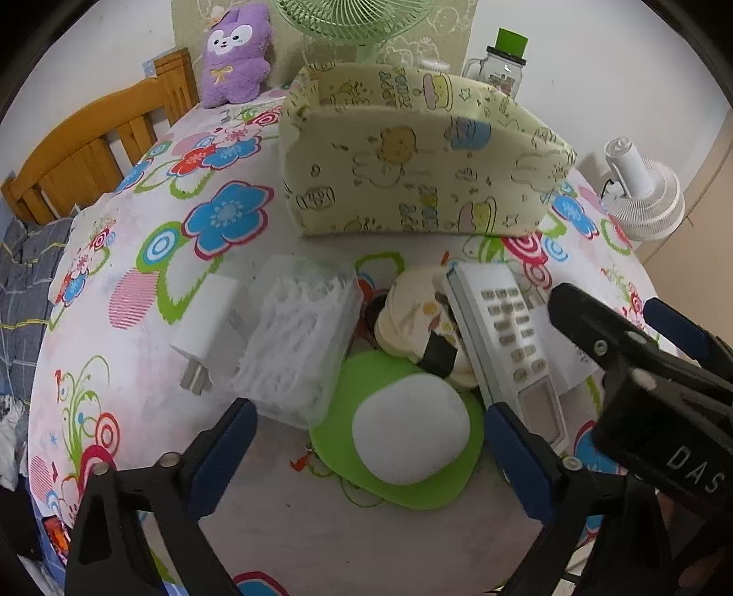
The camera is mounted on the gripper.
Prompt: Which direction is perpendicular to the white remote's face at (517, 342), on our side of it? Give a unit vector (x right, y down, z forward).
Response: (0.33, -0.44, -0.84)

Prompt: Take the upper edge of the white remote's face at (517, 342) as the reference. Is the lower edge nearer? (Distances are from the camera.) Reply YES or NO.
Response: YES

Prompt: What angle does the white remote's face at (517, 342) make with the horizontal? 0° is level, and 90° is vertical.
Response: 16°

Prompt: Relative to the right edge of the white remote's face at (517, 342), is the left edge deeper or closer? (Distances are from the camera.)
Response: Closer

